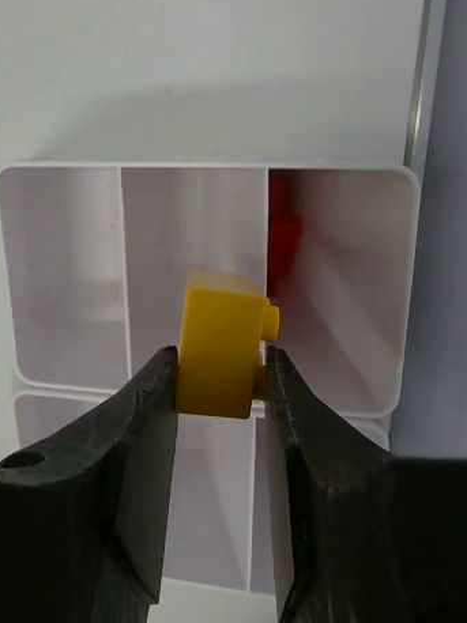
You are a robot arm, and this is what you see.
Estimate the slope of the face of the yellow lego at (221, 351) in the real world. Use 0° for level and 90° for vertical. 17°.
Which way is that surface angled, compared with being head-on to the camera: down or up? Down.
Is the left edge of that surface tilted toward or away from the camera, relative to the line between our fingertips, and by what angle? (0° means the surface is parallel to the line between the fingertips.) Toward the camera by 2°.
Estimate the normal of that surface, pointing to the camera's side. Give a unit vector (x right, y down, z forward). x=0.01, y=0.16, z=-0.99
